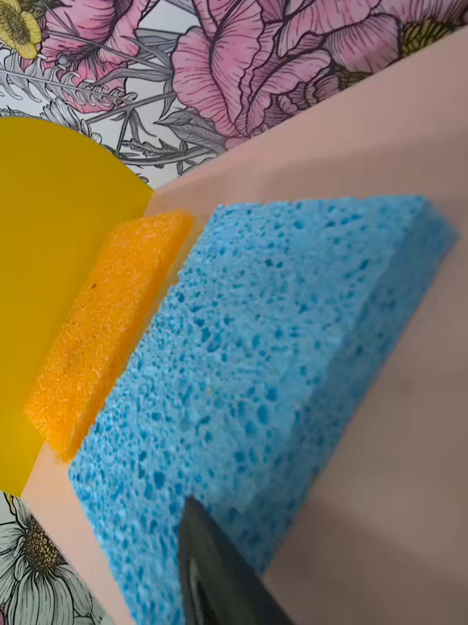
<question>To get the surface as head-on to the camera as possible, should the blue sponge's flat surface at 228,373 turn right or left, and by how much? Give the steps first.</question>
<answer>Normal (right, down, forward): [-0.59, -0.47, -0.66]
Result: turn it 39 degrees right</answer>
